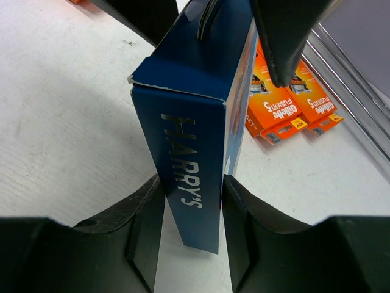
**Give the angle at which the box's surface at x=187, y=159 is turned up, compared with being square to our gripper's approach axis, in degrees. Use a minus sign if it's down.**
-4

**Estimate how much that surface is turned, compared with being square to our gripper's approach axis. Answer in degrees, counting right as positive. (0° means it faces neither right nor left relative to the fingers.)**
-14

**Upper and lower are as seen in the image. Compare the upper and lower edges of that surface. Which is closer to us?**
The upper edge

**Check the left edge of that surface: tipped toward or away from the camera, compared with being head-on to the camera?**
Away from the camera

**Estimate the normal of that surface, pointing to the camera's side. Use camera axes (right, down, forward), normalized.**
[-0.24, 0.78, -0.58]

